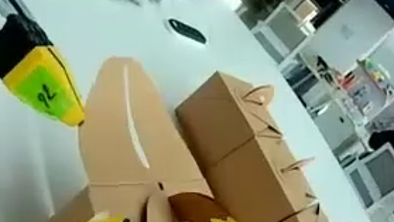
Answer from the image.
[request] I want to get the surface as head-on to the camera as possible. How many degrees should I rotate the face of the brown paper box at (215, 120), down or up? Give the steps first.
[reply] Normal (right, down, forward): (-0.59, -0.14, -0.79)
Result: turn it down by 8 deg
